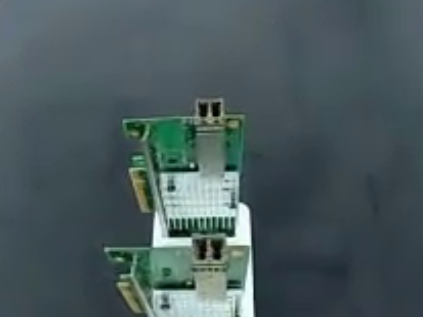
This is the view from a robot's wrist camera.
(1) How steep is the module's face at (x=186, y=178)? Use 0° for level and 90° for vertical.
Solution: 87 degrees.
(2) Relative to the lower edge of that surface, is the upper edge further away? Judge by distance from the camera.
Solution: Nope.
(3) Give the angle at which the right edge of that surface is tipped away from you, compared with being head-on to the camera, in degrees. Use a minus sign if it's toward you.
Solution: -5
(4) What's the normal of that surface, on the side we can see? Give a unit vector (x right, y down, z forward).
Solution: (-0.03, 0.77, -0.64)
